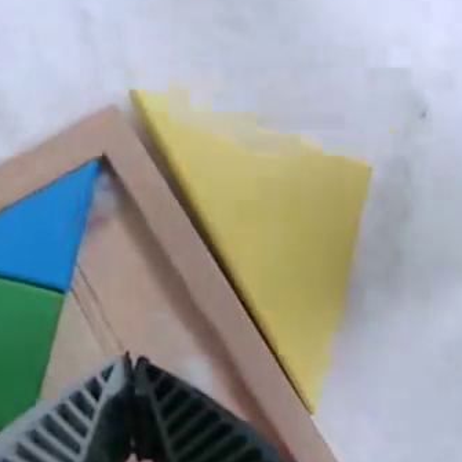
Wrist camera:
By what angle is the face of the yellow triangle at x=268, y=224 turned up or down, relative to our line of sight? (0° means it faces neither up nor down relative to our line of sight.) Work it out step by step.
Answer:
Normal (right, down, forward): [0.26, -0.08, -0.96]
Result: 5° up
